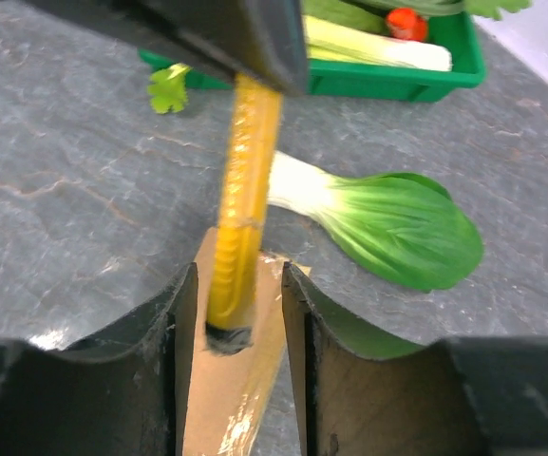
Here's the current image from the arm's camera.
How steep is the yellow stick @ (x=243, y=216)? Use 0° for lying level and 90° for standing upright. 29 degrees
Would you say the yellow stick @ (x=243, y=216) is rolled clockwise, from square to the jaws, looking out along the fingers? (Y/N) Y
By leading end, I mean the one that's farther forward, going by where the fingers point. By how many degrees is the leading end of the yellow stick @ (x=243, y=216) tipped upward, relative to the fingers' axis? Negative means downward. 52
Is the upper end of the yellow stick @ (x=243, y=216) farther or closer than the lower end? closer
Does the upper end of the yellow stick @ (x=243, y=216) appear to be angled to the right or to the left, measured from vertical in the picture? right
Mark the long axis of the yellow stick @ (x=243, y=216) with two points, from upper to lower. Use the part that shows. (x=265, y=77) and (x=223, y=353)
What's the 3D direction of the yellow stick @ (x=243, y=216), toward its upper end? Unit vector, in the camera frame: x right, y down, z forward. [0.16, -0.97, -0.20]
